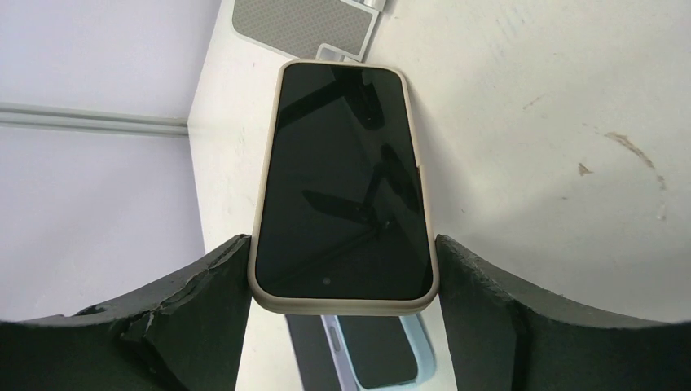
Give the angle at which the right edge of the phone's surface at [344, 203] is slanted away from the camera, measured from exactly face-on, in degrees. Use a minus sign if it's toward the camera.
4
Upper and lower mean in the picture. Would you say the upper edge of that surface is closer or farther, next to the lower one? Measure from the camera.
farther
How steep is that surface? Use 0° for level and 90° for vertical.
66 degrees
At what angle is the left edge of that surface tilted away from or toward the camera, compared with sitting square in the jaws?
4 degrees toward
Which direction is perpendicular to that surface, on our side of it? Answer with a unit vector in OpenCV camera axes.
[0.06, -0.55, -0.83]
